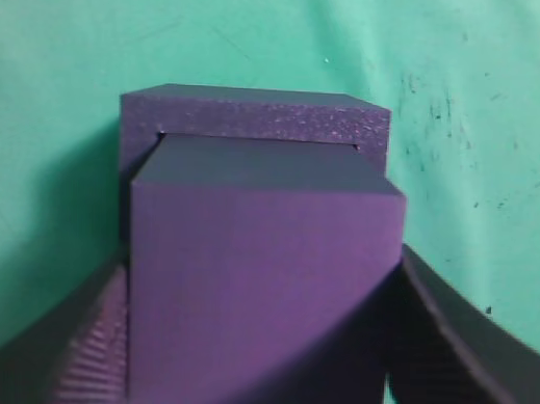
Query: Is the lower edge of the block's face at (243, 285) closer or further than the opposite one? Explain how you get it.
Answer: Normal (right, down, forward): [0.09, 0.28, -0.96]
Result: Further.
